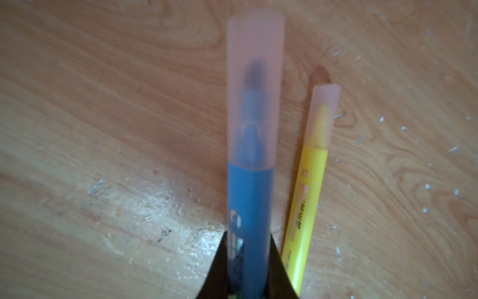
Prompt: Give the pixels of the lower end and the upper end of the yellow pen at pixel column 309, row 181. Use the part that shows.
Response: column 288, row 289 and column 328, row 84

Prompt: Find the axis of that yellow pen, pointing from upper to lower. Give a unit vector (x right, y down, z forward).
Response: x=-0.18, y=0.98, z=0.09

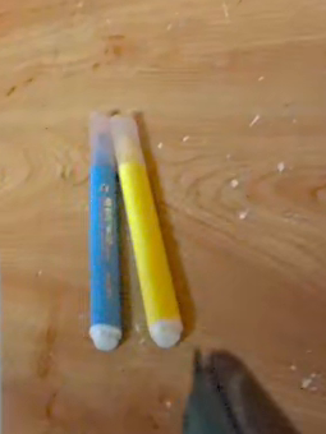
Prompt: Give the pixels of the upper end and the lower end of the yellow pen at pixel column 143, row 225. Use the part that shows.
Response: column 120, row 113 and column 168, row 346

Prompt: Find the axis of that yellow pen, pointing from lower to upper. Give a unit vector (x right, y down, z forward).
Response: x=-0.16, y=-0.72, z=0.67

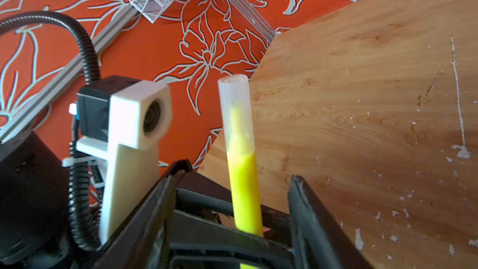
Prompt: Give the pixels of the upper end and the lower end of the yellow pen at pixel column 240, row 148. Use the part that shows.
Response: column 232, row 75 and column 250, row 238

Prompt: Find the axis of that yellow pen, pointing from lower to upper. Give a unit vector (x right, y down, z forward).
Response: x=-0.11, y=-0.92, z=-0.39

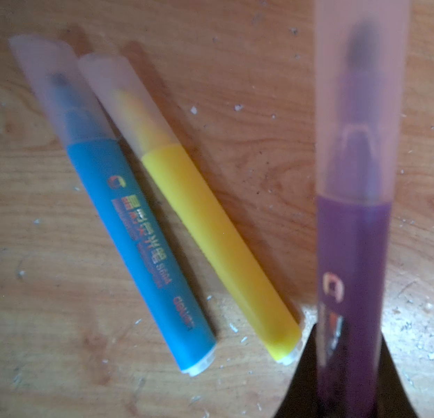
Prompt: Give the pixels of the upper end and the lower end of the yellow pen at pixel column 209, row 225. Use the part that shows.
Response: column 95, row 52 and column 296, row 357

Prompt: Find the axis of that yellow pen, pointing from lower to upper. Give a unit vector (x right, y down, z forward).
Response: x=-0.52, y=-0.85, z=0.09

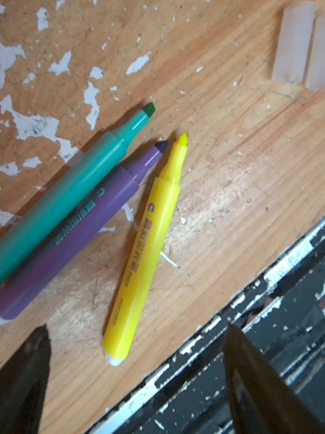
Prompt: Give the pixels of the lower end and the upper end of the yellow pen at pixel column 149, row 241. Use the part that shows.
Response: column 108, row 363 and column 185, row 133

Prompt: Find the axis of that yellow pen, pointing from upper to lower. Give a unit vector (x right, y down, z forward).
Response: x=-0.34, y=0.93, z=0.11

